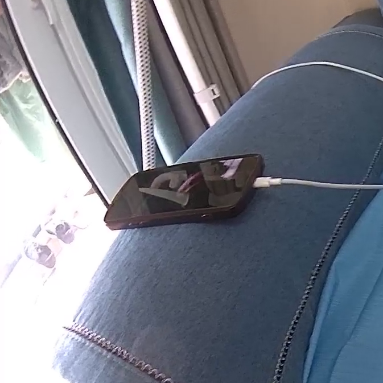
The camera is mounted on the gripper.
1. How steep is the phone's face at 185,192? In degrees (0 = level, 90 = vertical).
9 deg
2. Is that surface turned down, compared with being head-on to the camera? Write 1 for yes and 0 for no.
0
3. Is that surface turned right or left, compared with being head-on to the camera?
left
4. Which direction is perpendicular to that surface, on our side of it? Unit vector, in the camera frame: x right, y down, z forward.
[-0.39, -0.76, -0.53]
